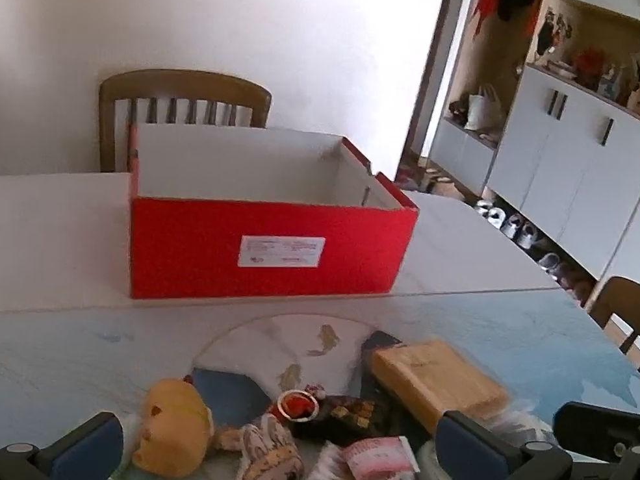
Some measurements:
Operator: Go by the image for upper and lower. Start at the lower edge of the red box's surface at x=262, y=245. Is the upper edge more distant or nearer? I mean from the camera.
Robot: Nearer
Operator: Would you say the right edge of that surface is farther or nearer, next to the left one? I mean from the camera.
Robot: Farther
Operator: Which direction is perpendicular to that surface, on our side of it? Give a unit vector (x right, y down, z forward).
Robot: (0.30, 0.57, -0.76)
